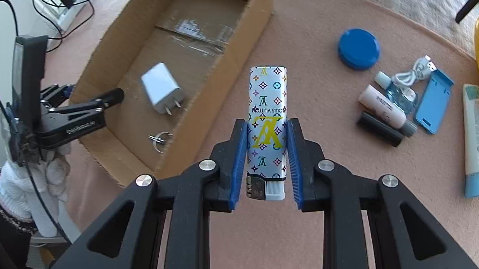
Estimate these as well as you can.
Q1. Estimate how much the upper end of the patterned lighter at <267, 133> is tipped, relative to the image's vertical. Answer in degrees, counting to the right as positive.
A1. 0

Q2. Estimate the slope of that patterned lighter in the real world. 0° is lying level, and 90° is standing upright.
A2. 4 deg.

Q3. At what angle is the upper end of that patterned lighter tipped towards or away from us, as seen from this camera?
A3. 5 deg away.

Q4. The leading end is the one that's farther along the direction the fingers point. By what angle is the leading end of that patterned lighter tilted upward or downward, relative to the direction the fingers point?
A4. 53 deg up.

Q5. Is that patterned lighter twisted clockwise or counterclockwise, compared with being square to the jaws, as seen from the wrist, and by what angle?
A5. 0 deg.

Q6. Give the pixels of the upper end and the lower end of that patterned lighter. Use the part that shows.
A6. <267, 66> and <266, 200>

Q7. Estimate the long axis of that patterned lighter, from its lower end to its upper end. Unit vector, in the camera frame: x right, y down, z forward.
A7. x=0.03, y=-1.00, z=0.08

